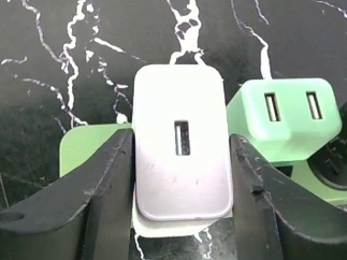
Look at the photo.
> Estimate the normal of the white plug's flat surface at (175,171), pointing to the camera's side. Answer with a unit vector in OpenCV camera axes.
[0.06, -0.37, -0.93]
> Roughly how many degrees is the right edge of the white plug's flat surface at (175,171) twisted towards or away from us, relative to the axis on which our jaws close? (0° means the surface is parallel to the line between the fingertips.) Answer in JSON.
{"direction": "away", "degrees": 5}
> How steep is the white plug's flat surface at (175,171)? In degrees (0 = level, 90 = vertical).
12°
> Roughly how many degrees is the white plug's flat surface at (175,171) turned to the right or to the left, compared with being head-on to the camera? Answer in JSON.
{"direction": "right", "degrees": 4}
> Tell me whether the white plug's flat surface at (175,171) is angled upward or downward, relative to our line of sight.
Up
